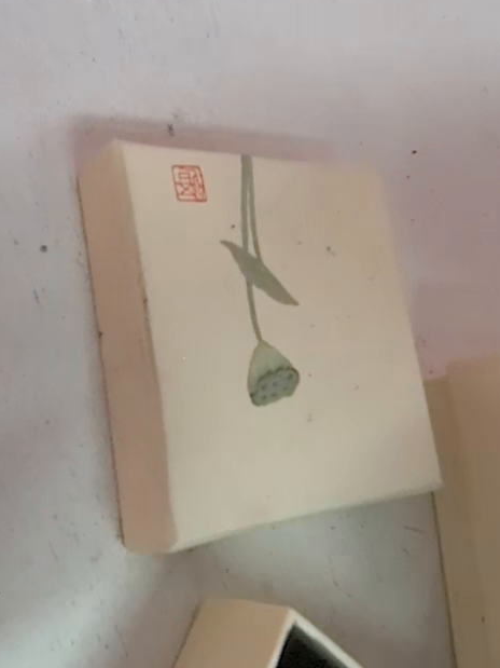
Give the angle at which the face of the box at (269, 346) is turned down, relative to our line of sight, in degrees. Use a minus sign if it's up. -15
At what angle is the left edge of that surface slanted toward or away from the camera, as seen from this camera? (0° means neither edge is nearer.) 39 degrees toward the camera
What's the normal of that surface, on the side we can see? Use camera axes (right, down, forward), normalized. [0.59, -0.22, -0.78]
